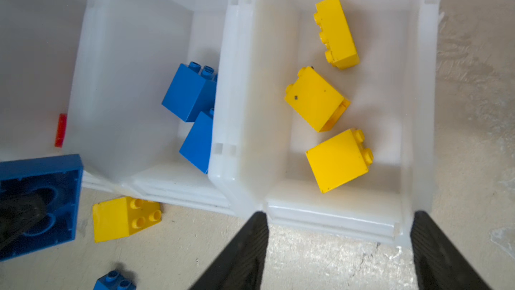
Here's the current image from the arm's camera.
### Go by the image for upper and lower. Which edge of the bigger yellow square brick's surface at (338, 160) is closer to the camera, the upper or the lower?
the upper edge

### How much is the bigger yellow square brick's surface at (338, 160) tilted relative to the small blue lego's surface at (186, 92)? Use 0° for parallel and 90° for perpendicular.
3°

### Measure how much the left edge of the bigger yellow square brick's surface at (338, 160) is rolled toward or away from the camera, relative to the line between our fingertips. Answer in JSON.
{"direction": "away", "degrees": 9}

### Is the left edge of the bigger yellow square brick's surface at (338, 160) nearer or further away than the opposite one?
further away

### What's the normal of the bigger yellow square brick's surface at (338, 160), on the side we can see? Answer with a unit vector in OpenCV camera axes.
(-0.46, 0.11, -0.88)

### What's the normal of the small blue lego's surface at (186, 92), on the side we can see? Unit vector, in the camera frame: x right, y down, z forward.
(-0.49, 0.08, -0.87)

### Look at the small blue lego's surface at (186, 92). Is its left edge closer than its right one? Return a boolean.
false

